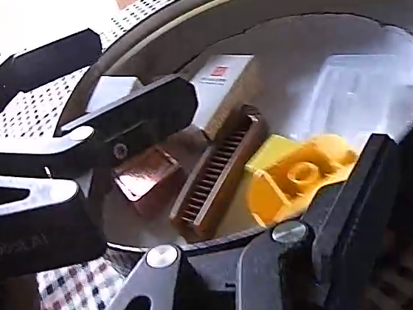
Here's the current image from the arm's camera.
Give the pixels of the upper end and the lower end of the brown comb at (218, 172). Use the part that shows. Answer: (256, 110) and (184, 235)
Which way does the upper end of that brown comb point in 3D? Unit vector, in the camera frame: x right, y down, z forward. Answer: x=0.50, y=-0.72, z=0.48
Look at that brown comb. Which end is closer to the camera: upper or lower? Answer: Lower.
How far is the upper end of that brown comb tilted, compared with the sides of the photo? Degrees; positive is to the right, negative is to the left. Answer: 30
